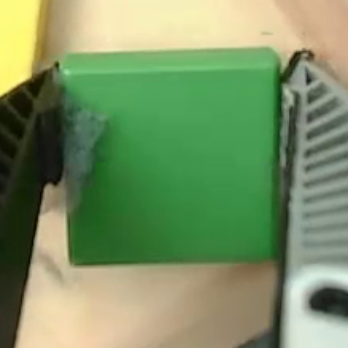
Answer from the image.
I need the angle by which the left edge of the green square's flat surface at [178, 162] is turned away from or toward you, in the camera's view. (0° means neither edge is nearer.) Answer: 0°.
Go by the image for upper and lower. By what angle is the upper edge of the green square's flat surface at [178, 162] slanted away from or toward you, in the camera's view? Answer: Toward by 28°.
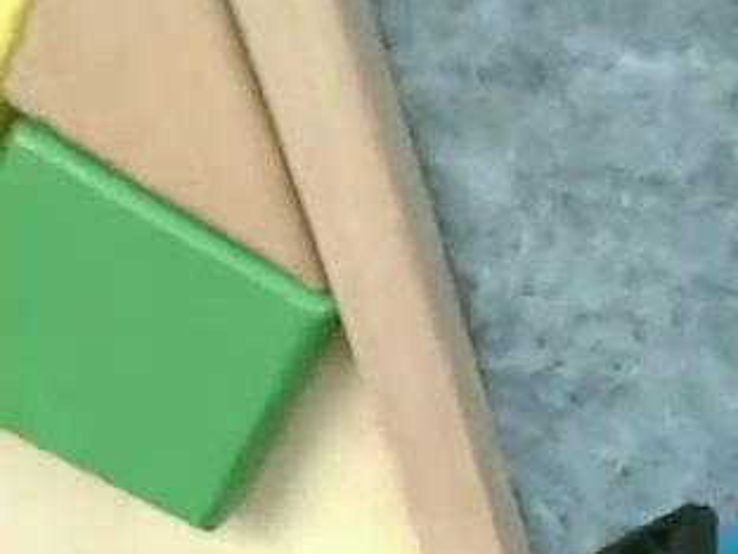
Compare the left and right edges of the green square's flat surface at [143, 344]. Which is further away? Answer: Left.
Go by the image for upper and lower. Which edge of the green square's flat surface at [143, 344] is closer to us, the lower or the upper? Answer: Upper.
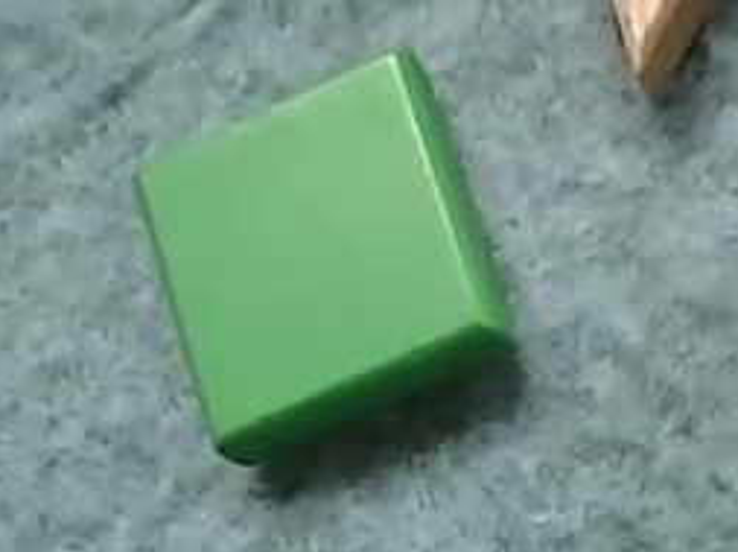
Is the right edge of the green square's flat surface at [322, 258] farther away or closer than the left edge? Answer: Closer.
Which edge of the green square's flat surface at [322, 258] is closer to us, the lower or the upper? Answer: Lower.
